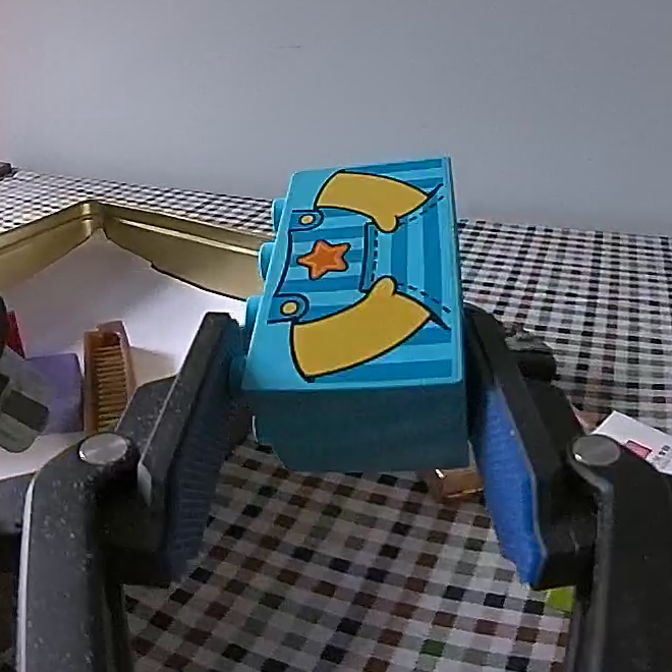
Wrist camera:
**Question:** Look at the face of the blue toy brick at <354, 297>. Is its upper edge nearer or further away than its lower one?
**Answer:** further away

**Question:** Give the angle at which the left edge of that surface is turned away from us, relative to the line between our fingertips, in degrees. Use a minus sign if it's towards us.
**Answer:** 9

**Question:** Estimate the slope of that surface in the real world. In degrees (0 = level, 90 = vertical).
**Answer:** 22°

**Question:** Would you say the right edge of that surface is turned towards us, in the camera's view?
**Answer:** yes

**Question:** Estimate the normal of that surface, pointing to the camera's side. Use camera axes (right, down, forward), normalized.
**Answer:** [-0.17, -0.61, -0.77]

